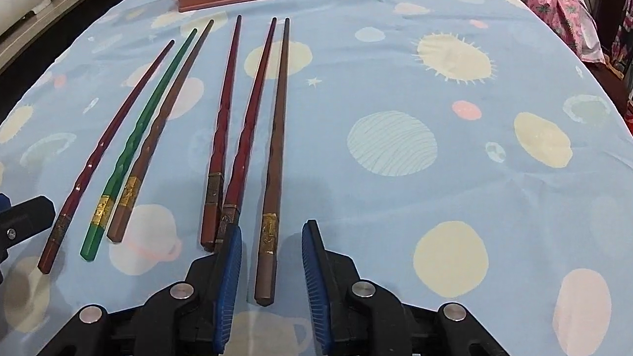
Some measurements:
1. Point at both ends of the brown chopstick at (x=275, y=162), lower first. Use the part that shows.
(x=262, y=306) and (x=288, y=18)
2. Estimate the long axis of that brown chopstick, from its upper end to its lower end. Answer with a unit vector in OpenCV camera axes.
(0.01, 0.81, -0.59)
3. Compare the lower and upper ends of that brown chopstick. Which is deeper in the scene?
The upper end.
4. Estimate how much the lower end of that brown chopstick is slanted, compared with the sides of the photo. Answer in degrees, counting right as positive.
-5
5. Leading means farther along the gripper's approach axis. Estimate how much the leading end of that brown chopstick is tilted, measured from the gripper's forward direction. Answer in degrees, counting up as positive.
36
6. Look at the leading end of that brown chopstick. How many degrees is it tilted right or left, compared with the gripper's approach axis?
5° right.
